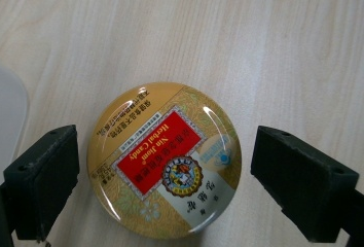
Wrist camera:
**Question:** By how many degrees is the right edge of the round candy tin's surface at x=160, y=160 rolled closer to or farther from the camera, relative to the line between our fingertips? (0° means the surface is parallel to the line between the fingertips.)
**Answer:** 0 degrees

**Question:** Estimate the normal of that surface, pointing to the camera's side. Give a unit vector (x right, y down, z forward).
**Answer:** (0.16, -0.14, -0.98)

